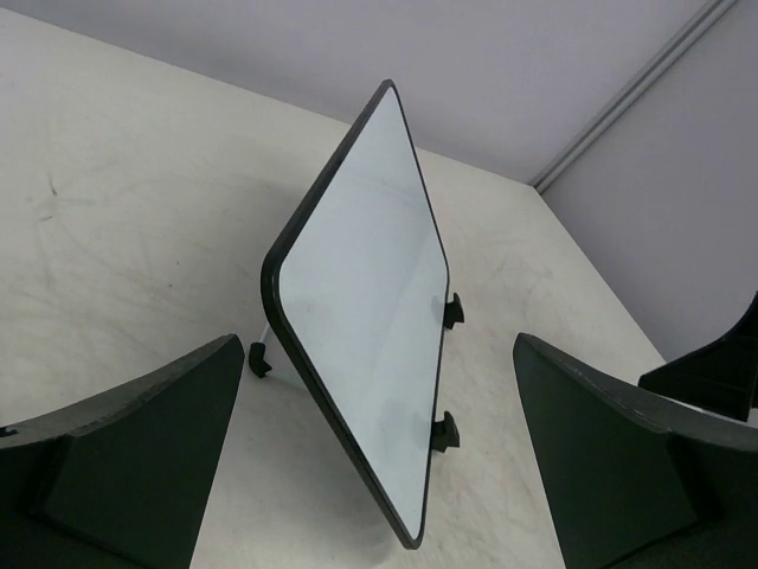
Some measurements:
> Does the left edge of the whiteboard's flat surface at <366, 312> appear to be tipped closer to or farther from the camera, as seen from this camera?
closer to the camera
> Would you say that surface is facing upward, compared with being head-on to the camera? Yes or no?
yes
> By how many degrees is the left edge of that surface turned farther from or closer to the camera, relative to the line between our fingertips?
71° closer to the camera
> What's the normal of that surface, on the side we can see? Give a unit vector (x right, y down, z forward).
(0.94, -0.15, -0.31)
